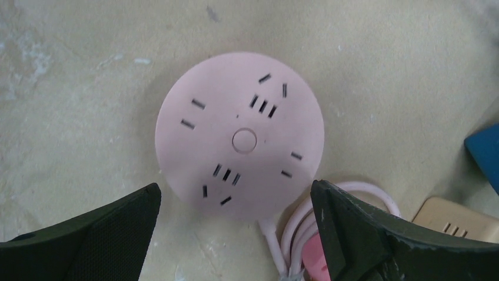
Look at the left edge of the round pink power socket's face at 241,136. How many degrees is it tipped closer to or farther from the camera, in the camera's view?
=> closer by 9 degrees
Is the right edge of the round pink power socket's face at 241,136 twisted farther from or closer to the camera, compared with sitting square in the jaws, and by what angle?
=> farther by 11 degrees
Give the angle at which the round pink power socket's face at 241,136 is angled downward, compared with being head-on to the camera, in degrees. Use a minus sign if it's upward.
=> 7
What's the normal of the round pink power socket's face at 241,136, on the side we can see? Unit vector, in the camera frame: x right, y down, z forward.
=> [0.18, 0.13, -0.97]
